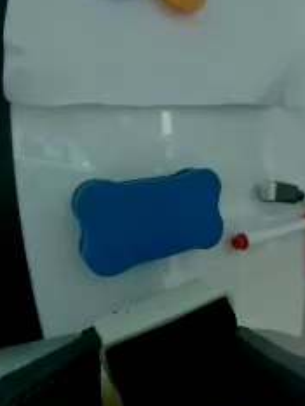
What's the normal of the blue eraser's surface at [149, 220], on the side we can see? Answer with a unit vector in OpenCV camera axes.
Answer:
x=0.40, y=0.01, z=-0.92
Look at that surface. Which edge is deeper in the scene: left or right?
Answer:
The right edge
